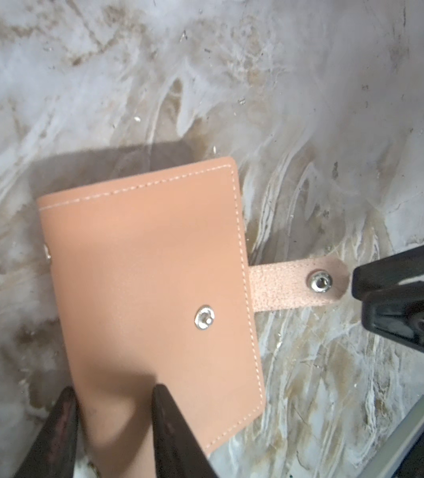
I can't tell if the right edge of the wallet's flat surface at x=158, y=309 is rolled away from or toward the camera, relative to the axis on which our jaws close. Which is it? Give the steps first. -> Normal (right, down, forward): x=0.70, y=0.01, z=-0.72
Line between the fingertips: x=0.94, y=0.00, z=0.34
Result: away from the camera
